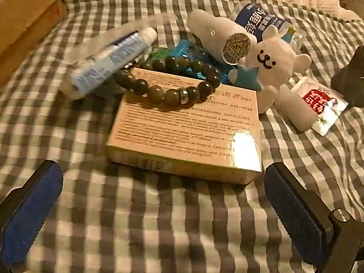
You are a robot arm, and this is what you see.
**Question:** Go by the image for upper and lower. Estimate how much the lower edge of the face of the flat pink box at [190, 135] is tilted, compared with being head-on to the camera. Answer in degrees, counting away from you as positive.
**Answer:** -30

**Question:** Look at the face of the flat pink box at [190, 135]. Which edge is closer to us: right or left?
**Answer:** The left edge.

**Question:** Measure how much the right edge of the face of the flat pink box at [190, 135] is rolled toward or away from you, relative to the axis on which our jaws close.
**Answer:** 5° away from me.

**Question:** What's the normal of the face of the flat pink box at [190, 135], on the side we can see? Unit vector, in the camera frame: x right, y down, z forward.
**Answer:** (0.16, -0.48, -0.86)

